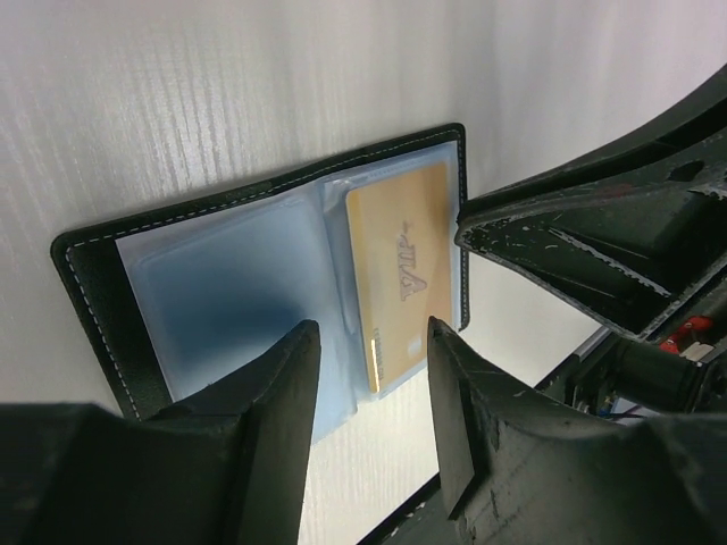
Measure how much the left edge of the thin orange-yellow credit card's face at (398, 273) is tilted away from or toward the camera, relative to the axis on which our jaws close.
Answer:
41° toward
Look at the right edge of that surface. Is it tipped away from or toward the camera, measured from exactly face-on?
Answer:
away
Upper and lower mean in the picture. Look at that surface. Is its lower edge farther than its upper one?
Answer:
yep
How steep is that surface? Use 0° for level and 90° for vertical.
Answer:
3°
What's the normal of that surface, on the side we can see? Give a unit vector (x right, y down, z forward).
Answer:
(0.64, 0.23, -0.73)
